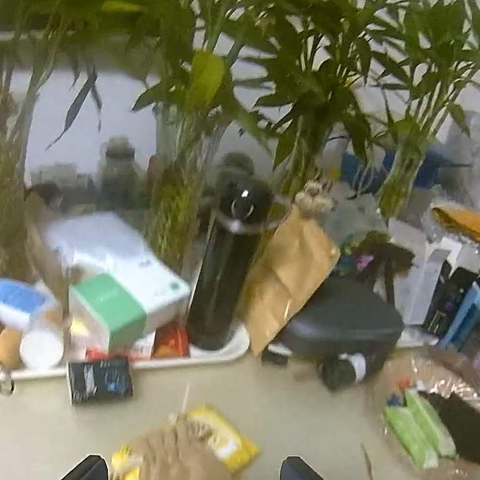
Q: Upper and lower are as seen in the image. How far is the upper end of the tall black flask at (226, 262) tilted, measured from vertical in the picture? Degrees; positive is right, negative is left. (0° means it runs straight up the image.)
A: 15
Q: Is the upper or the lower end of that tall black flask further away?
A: The lower end
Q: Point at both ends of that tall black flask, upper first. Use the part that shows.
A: (248, 176) and (203, 349)
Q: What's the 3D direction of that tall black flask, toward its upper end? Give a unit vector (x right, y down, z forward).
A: [0.24, -0.88, -0.42]
